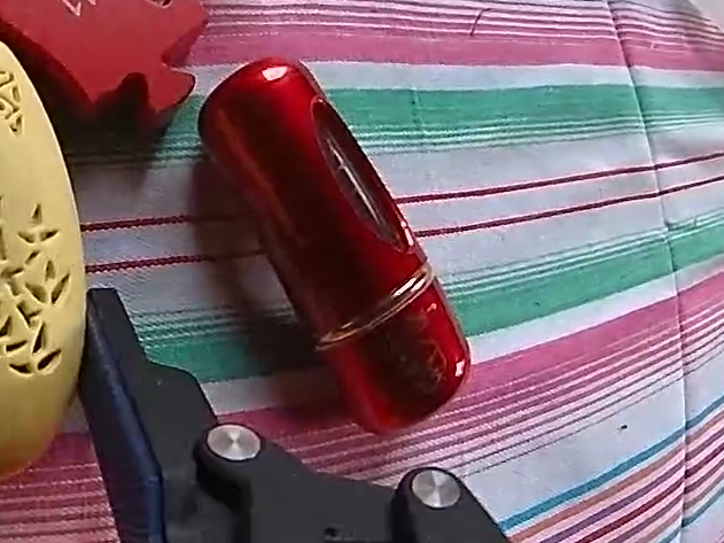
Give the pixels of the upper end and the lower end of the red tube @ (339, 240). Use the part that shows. (239, 69) and (425, 417)
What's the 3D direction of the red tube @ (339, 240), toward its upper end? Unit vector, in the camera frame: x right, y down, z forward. x=-0.49, y=-0.87, z=-0.09
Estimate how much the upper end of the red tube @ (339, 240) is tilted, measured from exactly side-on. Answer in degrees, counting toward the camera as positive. 2
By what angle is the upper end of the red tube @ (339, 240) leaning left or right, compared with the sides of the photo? 28° left.
